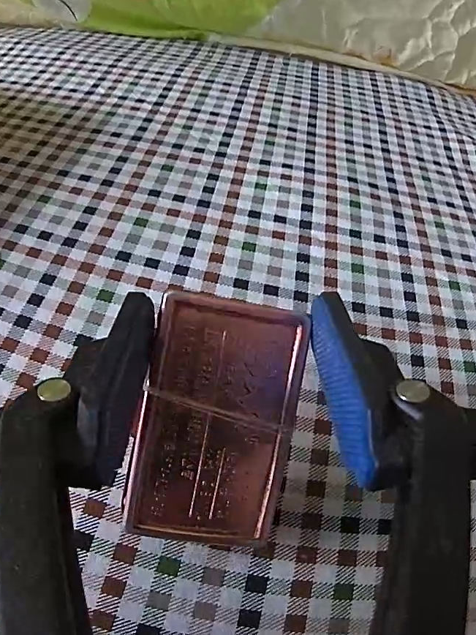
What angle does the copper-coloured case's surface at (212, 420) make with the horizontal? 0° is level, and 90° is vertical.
26°
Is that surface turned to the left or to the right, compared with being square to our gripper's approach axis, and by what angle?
right by 6°
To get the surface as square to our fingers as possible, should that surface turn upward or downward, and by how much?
turn it down by 40°
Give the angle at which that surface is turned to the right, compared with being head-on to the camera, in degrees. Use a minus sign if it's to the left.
3
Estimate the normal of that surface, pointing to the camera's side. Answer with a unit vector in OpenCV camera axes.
[0.10, -0.16, -0.98]
